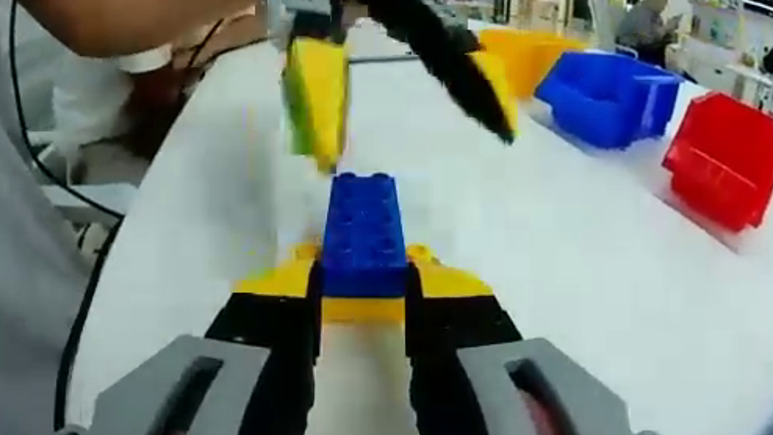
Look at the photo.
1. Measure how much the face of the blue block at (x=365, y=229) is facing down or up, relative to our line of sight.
48° up
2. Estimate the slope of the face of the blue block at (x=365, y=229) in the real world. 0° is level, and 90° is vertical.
2°
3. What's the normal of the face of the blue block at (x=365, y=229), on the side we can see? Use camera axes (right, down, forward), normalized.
(0.03, -0.77, -0.64)
